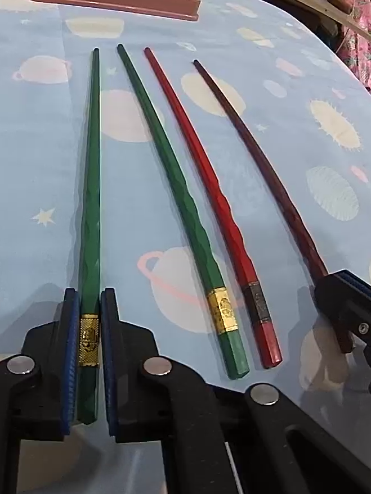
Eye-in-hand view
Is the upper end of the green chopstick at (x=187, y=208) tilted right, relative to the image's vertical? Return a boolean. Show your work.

Ends: upper (x=119, y=44); lower (x=239, y=377)
Result: false

